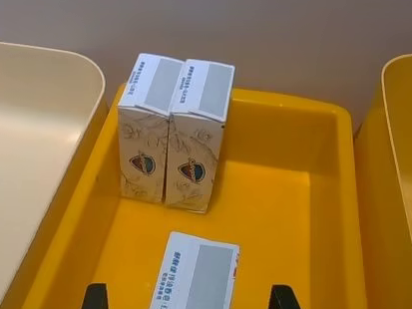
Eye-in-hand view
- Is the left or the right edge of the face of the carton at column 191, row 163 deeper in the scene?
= The left edge
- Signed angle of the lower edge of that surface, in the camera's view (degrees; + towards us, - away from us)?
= -46
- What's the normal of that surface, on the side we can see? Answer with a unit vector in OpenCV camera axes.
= [-0.17, 0.69, -0.70]
